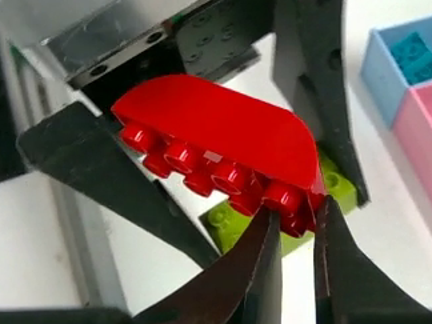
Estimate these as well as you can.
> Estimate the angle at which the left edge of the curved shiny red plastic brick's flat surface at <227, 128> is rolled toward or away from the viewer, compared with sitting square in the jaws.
1° toward the viewer
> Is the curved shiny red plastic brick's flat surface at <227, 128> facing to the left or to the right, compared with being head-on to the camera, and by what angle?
9° to the left
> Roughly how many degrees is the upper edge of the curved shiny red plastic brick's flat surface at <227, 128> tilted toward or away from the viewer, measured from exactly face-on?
40° away from the viewer
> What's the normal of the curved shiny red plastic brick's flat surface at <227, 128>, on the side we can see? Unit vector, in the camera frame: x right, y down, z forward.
[-0.15, -0.59, -0.80]
